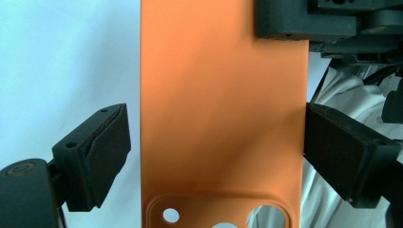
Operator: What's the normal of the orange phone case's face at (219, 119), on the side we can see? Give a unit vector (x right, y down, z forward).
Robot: x=0.01, y=0.06, z=-1.00
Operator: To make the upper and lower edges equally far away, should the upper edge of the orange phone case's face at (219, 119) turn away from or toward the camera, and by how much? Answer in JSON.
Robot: {"turn": "away", "degrees": 5}
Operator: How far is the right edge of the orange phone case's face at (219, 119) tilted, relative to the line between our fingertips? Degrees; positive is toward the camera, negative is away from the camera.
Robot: -1
